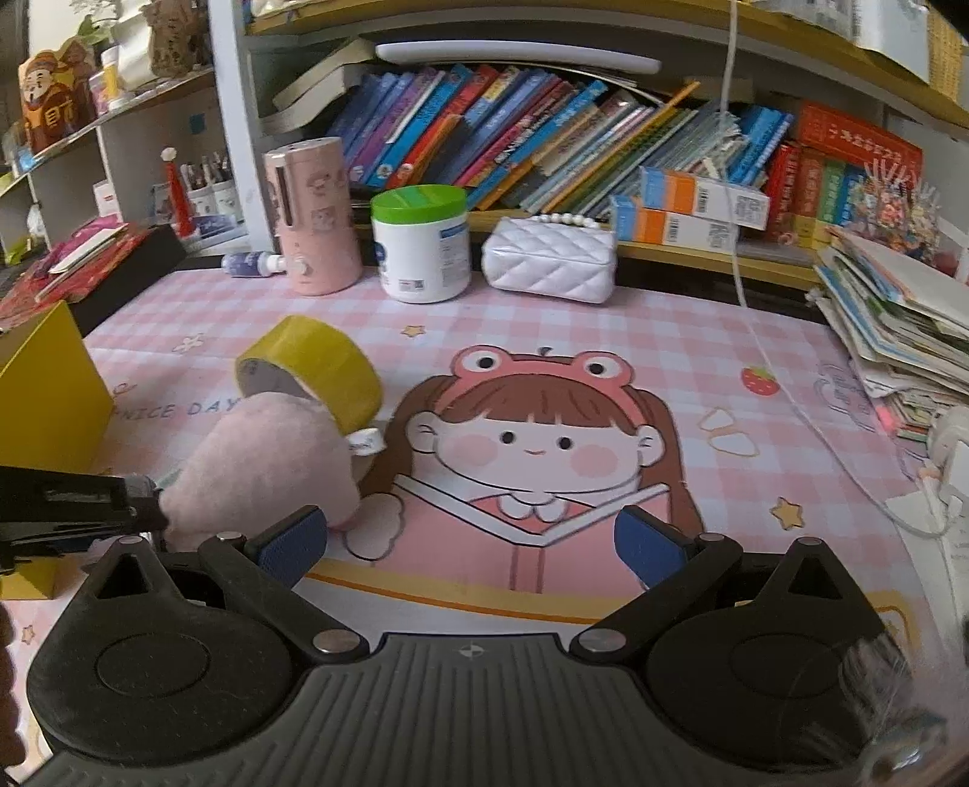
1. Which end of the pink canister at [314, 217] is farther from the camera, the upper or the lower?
Lower.
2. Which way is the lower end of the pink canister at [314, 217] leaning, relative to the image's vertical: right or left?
Right.
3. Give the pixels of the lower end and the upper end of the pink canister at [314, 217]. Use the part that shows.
[330, 294] and [302, 141]
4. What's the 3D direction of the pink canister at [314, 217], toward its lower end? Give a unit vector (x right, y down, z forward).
x=0.02, y=0.77, z=0.63
